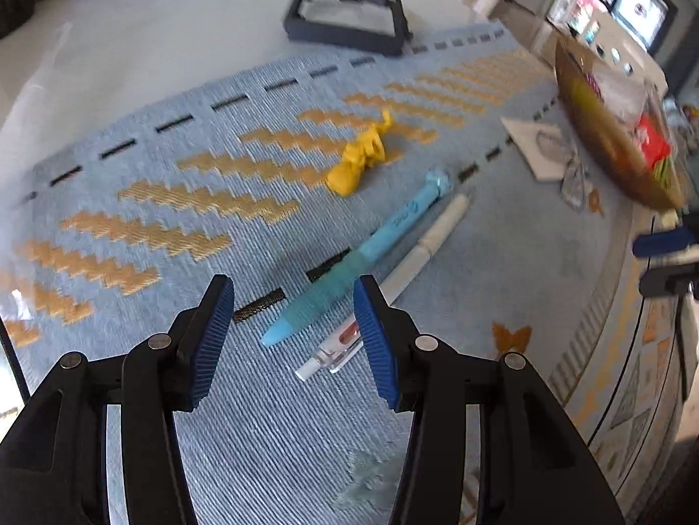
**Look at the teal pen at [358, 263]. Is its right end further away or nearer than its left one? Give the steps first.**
Ends: right [447, 175]; left [263, 343]
Axis, left to right (right, down, forward): [0.69, -0.61, 0.39]
Result: Further away.

